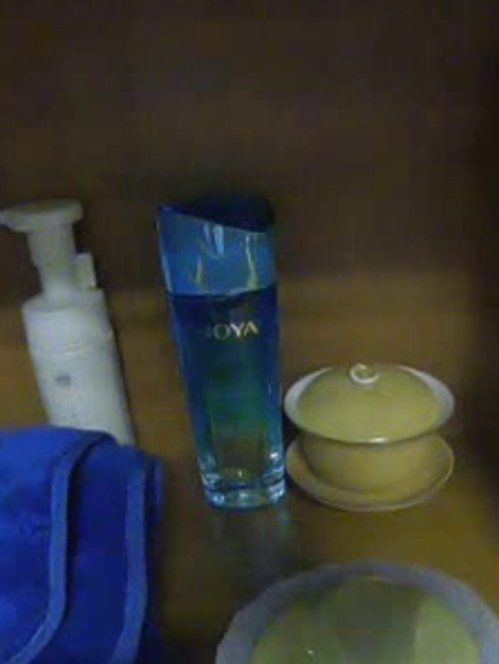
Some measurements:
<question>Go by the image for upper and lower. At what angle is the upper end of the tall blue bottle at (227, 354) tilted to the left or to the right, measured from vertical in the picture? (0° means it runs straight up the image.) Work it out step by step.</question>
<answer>Ends: upper (212, 197); lower (247, 511)
Result: 6 deg to the left</answer>
